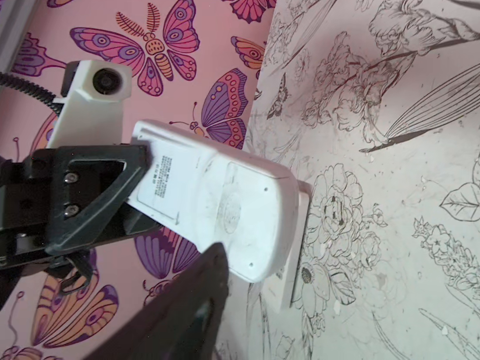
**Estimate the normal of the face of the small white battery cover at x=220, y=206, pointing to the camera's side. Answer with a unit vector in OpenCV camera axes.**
[-0.75, 0.08, -0.66]

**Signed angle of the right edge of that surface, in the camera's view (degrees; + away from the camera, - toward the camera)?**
-52

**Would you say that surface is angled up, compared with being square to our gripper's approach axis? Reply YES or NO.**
YES

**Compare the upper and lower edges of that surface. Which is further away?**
The lower edge

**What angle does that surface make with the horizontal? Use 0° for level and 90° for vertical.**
26 degrees

